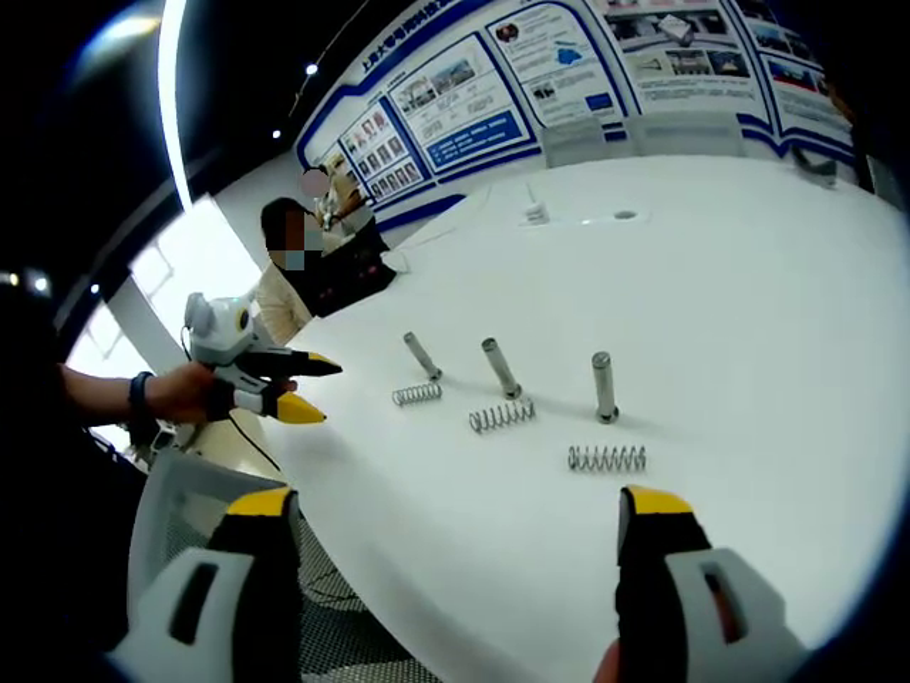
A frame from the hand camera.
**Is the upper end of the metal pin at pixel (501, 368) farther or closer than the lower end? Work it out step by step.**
Ends: upper (486, 339); lower (516, 398)
Axis, lower to upper (right, down, forward): [-0.44, -0.73, -0.53]
Result: closer

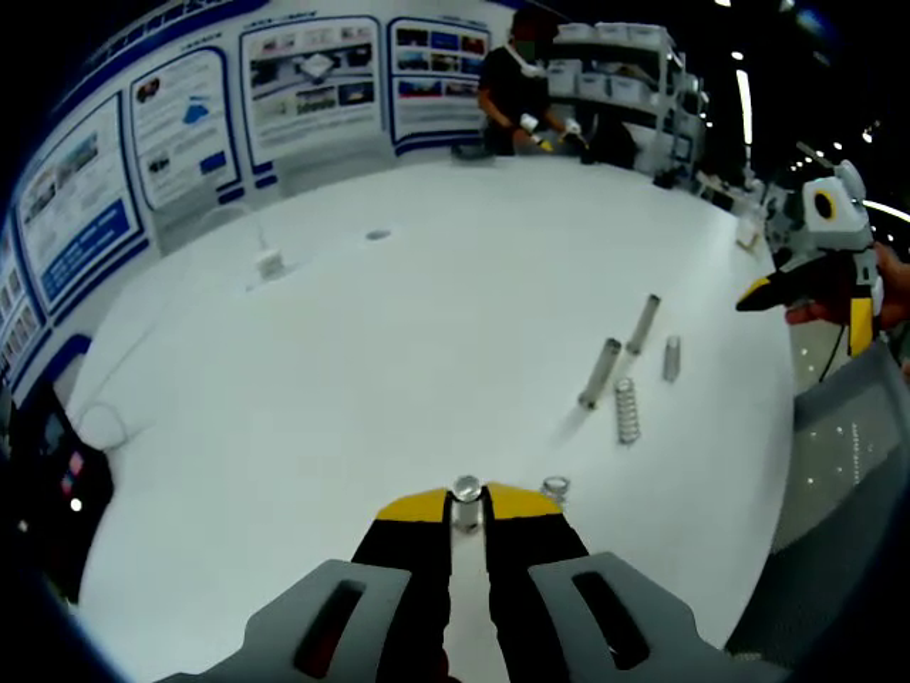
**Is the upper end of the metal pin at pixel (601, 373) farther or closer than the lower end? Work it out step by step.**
Ends: upper (616, 339); lower (584, 407)
Axis, lower to upper (right, down, forward): [-0.01, -0.75, -0.67]
Result: closer

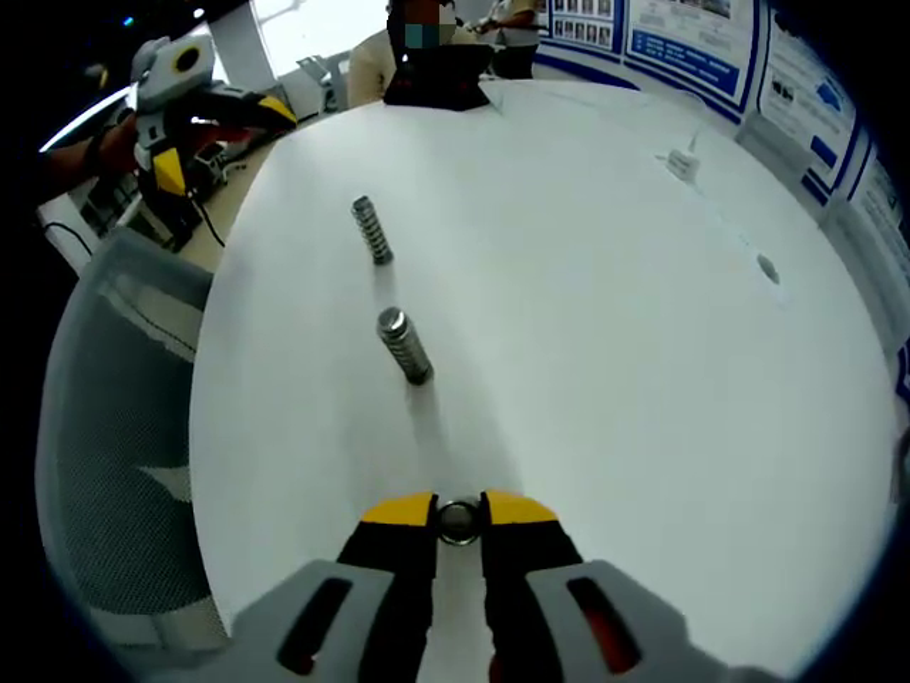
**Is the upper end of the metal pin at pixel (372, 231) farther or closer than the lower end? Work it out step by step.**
Ends: upper (358, 198); lower (386, 263)
Axis, lower to upper (right, down, forward): [-0.11, -0.46, -0.88]
Result: closer

